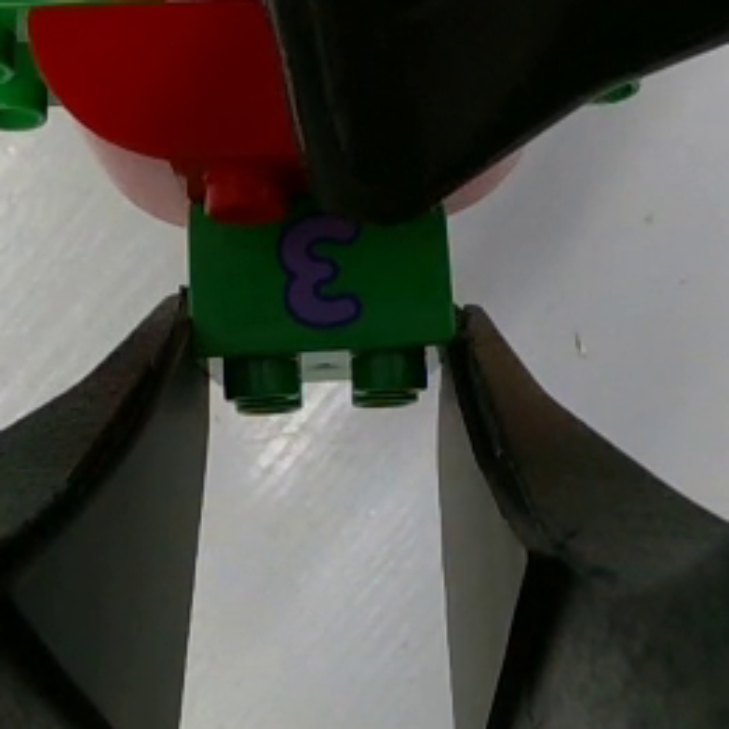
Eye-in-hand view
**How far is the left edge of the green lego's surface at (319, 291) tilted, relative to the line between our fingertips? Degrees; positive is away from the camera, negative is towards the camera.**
-1

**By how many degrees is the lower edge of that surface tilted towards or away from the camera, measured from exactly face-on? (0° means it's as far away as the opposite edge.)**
4° towards

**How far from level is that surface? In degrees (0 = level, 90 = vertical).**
17°

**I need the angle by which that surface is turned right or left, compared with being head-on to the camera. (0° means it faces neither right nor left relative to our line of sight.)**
2° left

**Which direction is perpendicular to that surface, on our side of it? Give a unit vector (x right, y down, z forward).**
(0.01, 0.00, -1.00)

